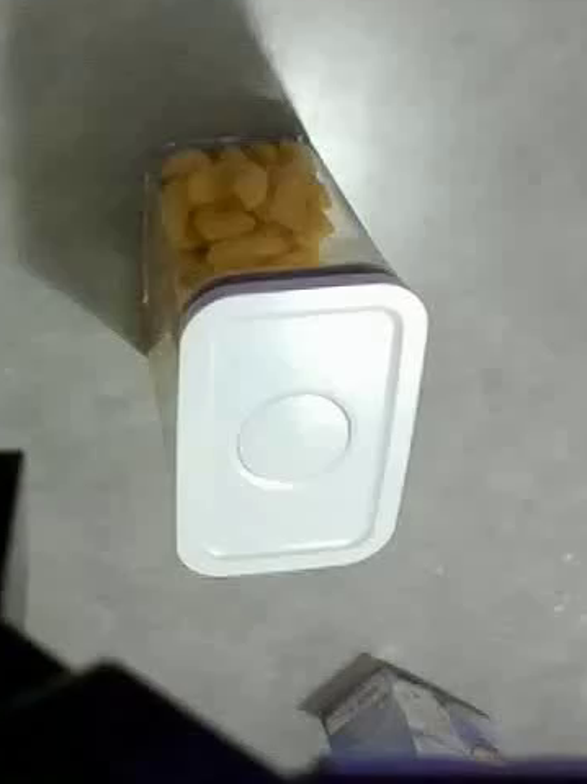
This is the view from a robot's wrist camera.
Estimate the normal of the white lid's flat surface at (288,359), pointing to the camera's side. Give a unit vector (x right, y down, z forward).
x=0.18, y=0.63, z=-0.76
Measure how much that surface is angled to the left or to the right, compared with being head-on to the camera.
right by 13°
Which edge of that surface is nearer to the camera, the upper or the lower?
upper
